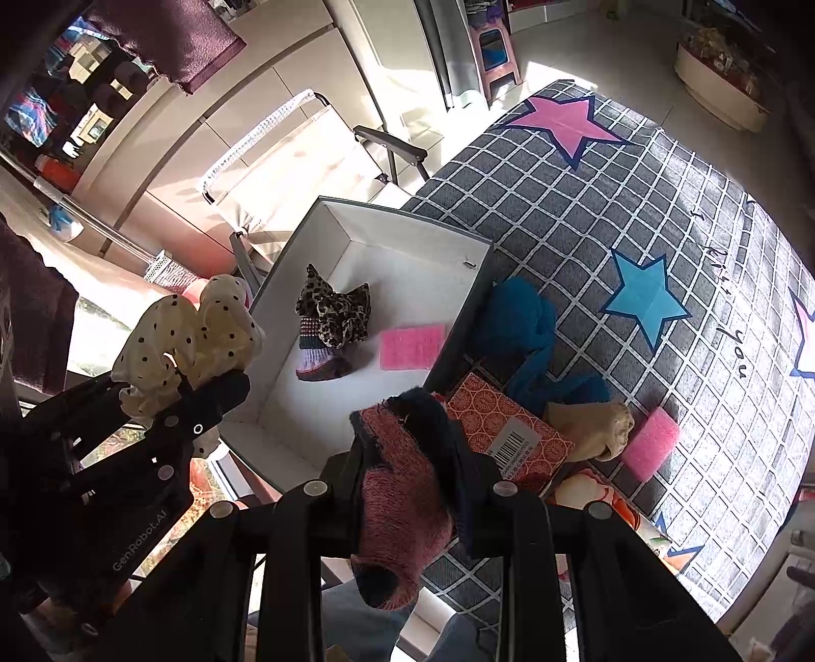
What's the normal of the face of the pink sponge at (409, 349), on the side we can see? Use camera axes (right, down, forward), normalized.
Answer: (-0.25, -0.23, -0.94)
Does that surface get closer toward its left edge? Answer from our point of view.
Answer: No.
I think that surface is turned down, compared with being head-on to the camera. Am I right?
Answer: No.
